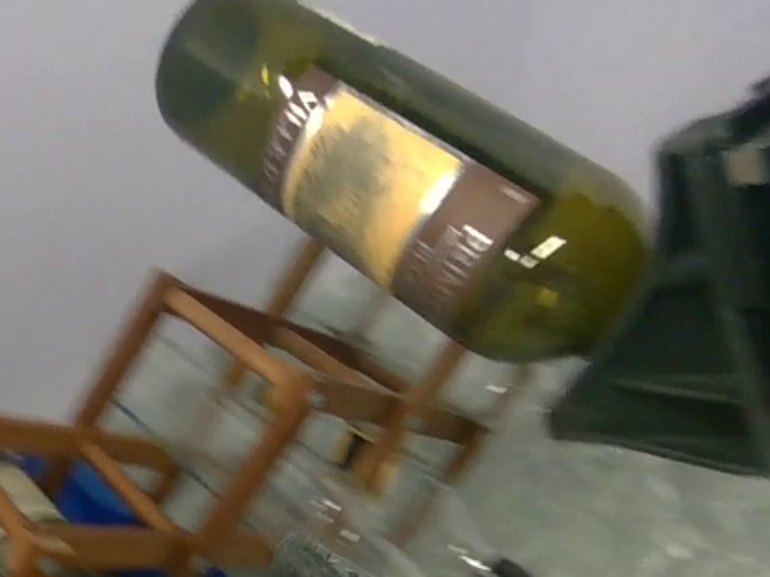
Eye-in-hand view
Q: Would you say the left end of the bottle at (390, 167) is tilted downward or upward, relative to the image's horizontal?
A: Upward.
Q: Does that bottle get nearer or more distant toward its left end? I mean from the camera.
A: More distant.
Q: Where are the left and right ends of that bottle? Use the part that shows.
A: (172, 32) and (623, 314)
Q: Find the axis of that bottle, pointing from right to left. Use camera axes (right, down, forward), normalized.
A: [-0.76, -0.58, 0.30]
